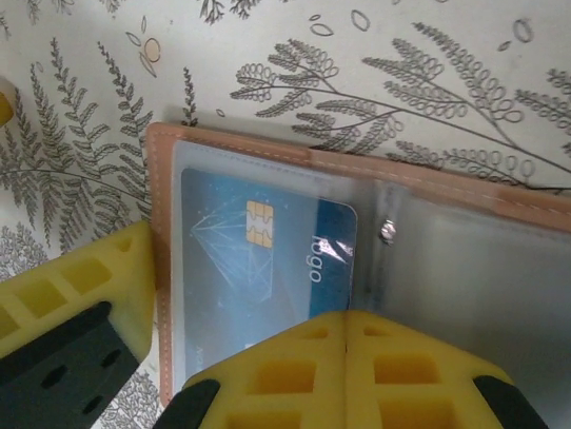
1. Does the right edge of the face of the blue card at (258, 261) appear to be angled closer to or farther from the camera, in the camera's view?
closer to the camera
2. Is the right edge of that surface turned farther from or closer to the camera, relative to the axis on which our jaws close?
closer to the camera
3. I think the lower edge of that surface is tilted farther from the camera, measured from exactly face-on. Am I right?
yes
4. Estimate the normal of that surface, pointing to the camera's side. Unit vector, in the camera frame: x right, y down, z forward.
(-0.60, 0.25, -0.76)
